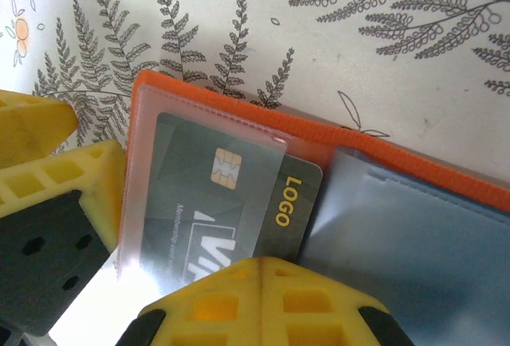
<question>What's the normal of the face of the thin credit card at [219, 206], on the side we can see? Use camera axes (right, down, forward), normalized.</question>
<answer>(-0.36, 0.26, -0.90)</answer>
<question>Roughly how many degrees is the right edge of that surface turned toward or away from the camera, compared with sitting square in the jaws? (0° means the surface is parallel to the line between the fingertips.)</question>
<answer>toward by 21°</answer>
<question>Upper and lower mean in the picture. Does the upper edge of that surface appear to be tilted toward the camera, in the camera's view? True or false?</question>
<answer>true</answer>
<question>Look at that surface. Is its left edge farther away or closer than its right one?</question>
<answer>farther away</answer>
